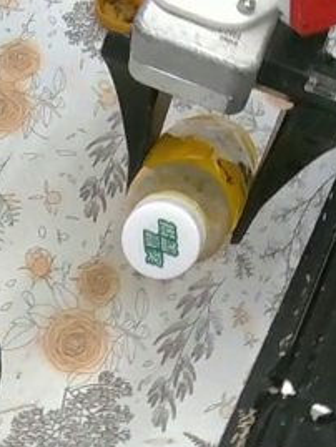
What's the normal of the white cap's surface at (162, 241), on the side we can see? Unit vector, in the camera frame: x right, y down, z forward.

[-0.20, 0.28, -0.94]

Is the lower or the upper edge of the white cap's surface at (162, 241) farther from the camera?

Lower

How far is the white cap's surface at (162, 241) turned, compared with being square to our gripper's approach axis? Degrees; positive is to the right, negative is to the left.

-10

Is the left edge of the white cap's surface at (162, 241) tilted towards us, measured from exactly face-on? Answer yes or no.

No

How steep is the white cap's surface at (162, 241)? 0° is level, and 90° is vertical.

47°

